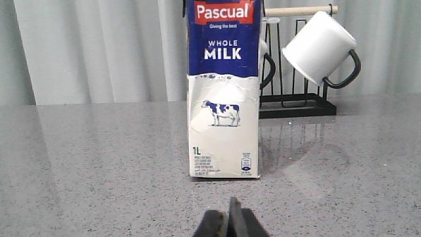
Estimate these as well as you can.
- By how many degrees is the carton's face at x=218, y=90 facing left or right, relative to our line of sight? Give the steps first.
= Normal (right, down, forward): [-0.13, 0.22, -0.97]
Result: Left by 6°.
